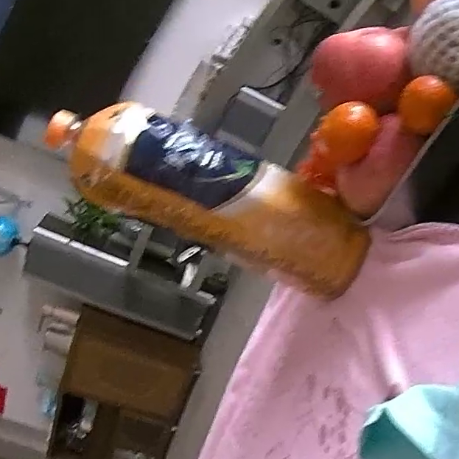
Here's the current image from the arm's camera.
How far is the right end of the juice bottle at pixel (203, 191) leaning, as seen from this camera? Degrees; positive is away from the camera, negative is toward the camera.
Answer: 4
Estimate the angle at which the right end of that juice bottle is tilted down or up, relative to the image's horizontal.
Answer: 24° down
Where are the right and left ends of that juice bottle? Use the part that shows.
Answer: (361, 264) and (48, 124)
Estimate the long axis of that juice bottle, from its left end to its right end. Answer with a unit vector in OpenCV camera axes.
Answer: x=0.90, y=0.41, z=0.14
